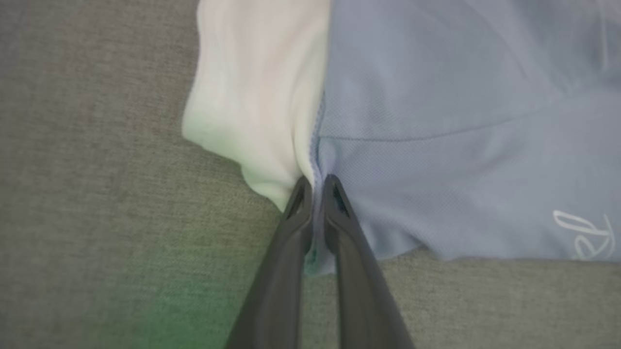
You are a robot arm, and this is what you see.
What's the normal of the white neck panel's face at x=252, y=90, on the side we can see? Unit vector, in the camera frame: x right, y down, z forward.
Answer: (0.20, -0.11, -0.97)
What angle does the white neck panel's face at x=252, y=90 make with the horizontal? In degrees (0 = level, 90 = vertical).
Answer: 4°
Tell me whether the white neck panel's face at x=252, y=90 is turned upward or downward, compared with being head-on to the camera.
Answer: up
